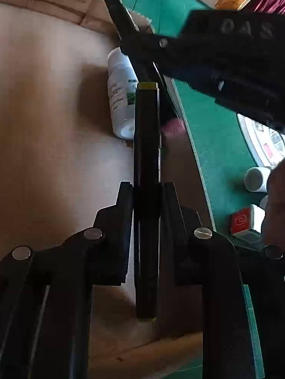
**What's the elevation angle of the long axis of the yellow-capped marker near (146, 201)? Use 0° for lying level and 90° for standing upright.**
14 degrees

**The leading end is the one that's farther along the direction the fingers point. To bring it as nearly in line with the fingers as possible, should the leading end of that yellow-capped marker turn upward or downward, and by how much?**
turn it 58 degrees down

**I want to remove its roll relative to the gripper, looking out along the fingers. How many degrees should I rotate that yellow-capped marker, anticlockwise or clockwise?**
0 degrees

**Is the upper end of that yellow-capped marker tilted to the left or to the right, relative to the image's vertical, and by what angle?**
0 degrees

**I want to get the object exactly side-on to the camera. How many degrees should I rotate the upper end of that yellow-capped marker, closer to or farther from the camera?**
0 degrees

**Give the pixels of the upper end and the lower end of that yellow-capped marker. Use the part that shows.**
(146, 81) and (146, 319)

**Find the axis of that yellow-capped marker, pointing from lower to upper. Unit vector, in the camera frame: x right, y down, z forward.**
[0.00, -1.00, 0.06]

